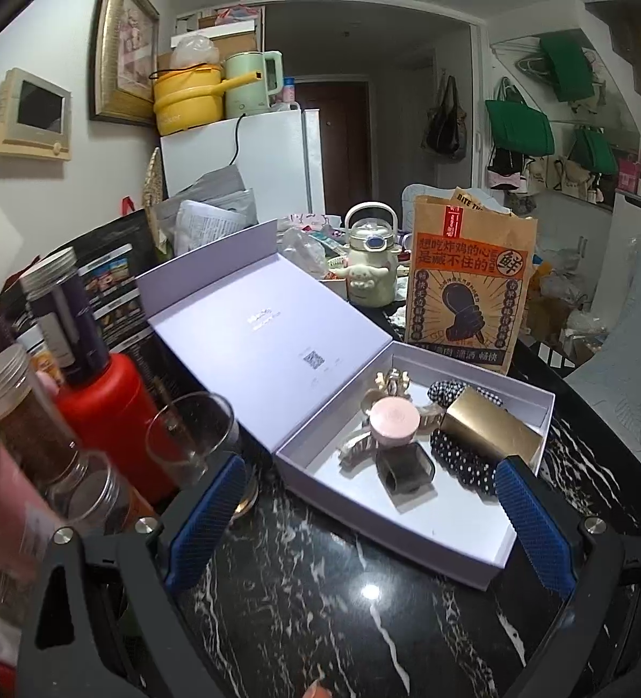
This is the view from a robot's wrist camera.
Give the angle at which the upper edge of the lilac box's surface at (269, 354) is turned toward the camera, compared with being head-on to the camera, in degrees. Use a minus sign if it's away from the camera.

-38

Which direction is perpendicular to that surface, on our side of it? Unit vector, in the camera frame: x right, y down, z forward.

(0.21, -0.62, -0.75)

